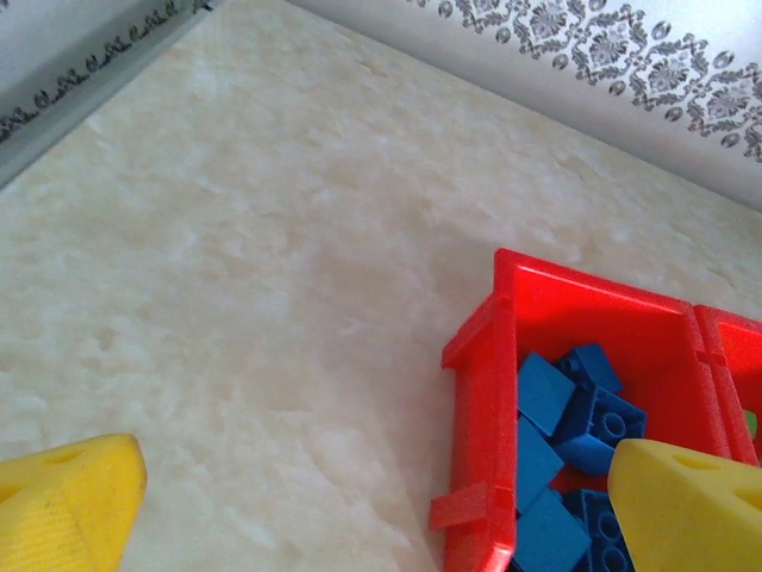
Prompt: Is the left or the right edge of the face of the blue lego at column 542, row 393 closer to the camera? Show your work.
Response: Normal (right, down, forward): [0.24, -0.52, -0.82]
Result: Left

